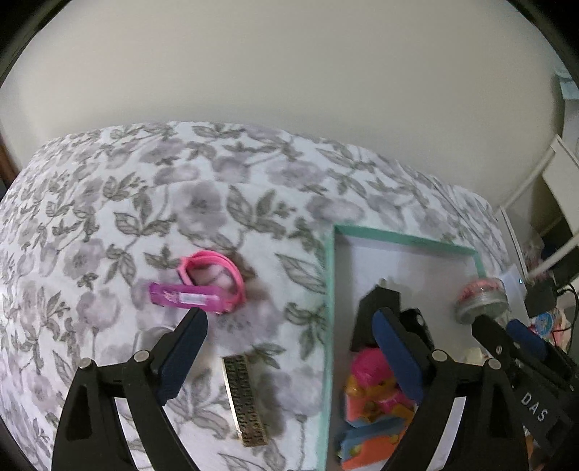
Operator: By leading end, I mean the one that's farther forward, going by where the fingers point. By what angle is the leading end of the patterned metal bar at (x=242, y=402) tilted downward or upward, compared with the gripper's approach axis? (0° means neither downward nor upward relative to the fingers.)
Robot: 46° upward
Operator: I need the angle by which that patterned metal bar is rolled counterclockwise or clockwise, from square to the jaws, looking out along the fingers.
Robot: 17° counterclockwise
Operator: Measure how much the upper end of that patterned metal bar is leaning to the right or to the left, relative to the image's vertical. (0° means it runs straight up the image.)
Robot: 13° to the left
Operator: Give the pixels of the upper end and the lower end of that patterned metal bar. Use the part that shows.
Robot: (x=233, y=355) and (x=254, y=447)
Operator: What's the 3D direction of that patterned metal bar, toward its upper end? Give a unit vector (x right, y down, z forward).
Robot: x=-0.22, y=-0.83, z=0.51
